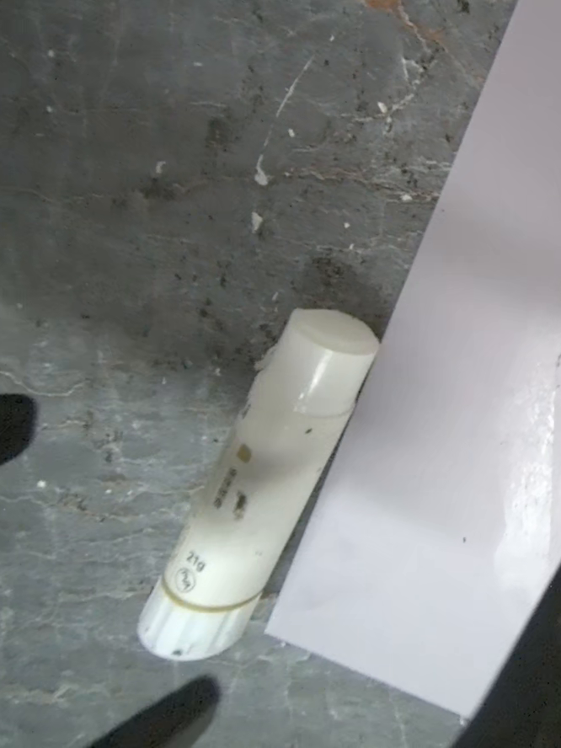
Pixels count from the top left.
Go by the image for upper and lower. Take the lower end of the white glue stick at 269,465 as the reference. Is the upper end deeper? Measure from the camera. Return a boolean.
false

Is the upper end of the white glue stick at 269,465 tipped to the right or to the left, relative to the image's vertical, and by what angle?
27° right

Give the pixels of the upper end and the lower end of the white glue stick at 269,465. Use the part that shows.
345,314 and 171,659

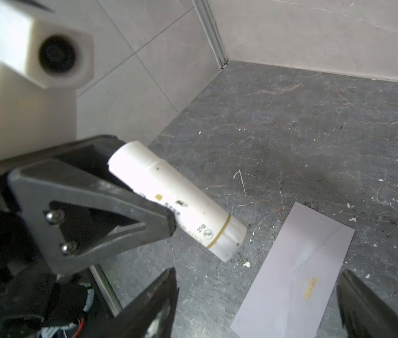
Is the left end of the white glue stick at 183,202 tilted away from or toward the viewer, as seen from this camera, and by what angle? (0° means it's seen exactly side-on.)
1° away

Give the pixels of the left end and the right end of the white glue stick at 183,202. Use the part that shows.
119,147 and 239,250

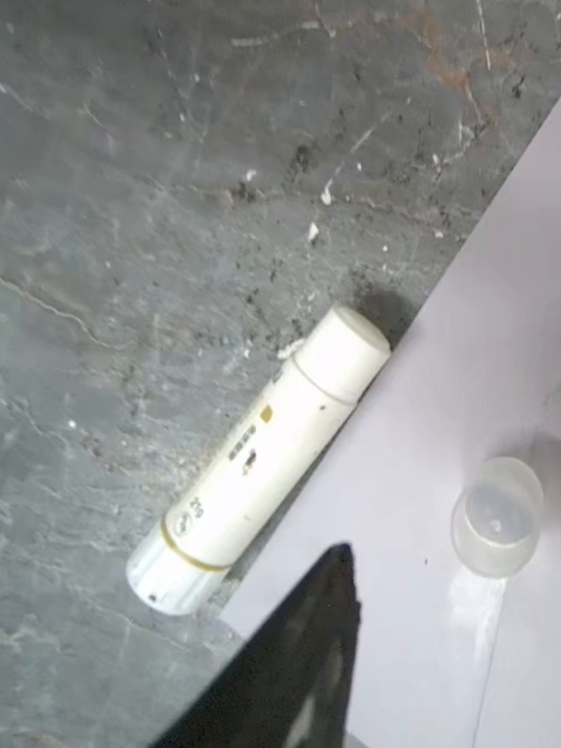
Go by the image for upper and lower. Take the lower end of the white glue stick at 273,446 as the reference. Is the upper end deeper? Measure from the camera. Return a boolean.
false

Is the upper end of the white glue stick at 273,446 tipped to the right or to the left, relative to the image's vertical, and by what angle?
37° right

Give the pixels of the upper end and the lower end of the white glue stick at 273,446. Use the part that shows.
368,321 and 150,606

